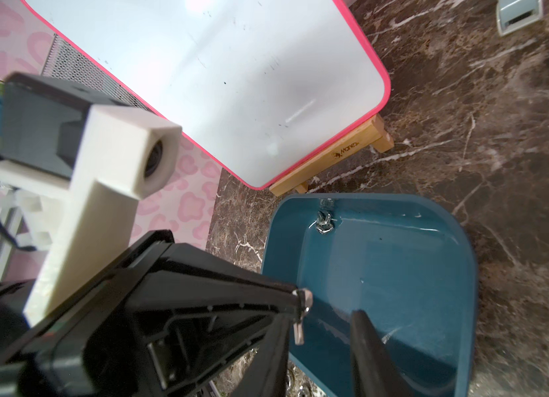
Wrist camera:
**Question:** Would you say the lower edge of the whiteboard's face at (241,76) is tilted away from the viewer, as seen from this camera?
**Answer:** yes

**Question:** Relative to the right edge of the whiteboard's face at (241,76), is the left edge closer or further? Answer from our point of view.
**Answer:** further

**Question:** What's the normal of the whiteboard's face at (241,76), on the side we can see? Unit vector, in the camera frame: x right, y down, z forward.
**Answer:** [-0.37, 0.74, -0.56]

